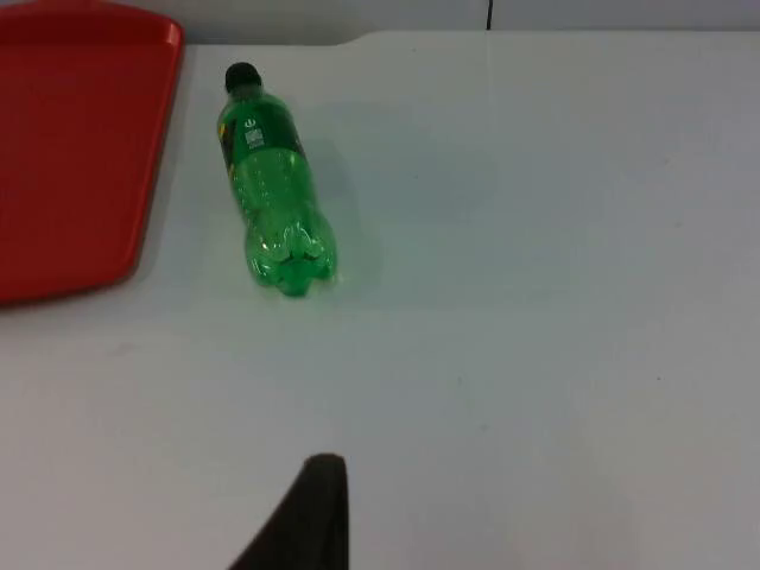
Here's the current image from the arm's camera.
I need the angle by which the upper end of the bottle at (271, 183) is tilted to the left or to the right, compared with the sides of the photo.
17 degrees left

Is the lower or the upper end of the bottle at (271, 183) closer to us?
lower

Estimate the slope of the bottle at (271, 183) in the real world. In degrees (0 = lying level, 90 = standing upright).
8 degrees

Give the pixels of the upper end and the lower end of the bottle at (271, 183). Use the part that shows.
(234, 63) and (306, 293)

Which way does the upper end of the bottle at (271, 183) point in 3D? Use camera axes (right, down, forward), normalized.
x=-0.30, y=-0.80, z=0.52

